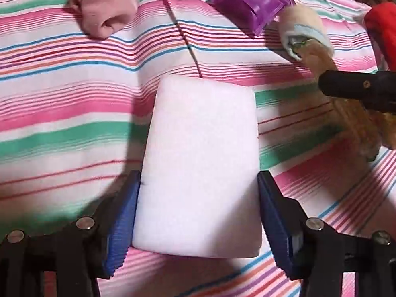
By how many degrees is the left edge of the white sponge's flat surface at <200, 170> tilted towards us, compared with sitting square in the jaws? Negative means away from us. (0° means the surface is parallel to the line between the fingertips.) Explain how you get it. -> Normal (right, down, forward): x=0.15, y=-0.37, z=-0.92
Line between the fingertips: x=1.00, y=0.00, z=0.01
Result: 8
